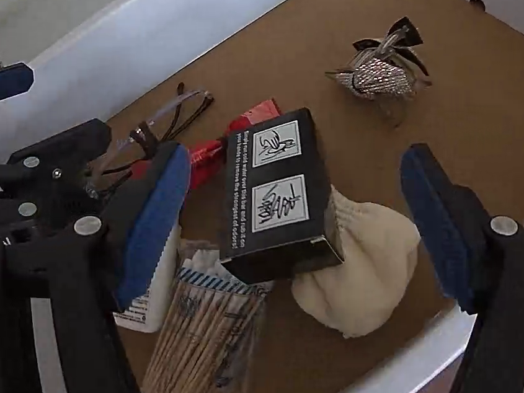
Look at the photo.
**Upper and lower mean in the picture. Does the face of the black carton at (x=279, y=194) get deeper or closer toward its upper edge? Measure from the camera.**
Deeper.

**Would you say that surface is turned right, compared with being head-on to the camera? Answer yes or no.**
No.

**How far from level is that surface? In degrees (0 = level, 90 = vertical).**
18°.

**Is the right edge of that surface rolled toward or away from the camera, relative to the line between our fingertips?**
Toward.

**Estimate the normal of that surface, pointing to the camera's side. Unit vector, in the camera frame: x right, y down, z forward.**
x=-0.38, y=-0.57, z=-0.73

